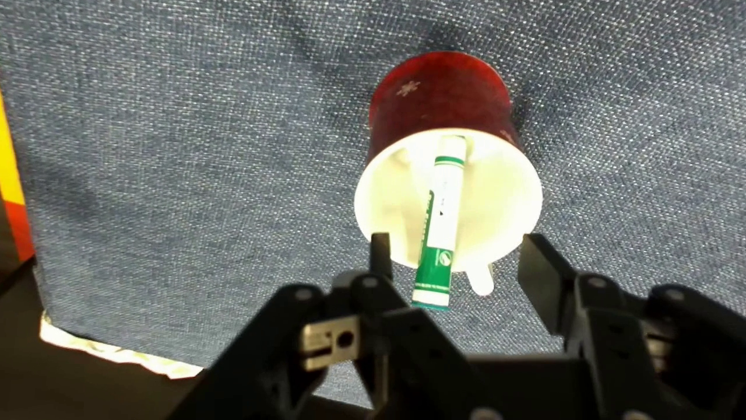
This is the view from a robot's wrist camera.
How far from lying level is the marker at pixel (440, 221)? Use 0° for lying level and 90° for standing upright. 41 degrees
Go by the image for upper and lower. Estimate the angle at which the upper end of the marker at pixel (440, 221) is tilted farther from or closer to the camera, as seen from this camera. 0 degrees
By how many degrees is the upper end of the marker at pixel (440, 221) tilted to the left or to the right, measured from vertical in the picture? right by 10 degrees
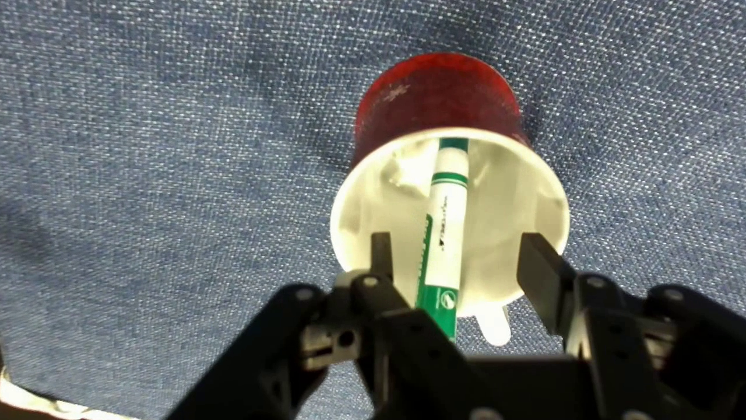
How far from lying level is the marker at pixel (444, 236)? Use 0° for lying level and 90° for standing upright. 53 degrees
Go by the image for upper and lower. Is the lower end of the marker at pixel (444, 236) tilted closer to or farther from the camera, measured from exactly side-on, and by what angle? closer by 16 degrees
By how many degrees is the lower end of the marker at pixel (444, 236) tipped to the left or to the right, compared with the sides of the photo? left by 6 degrees
